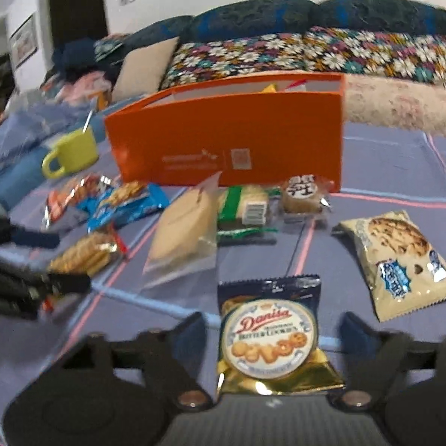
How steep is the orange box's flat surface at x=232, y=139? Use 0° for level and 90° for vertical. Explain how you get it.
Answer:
Normal (right, down, forward): (-0.36, 0.61, -0.71)
Up: (-0.20, -0.79, -0.58)
Result: 90°
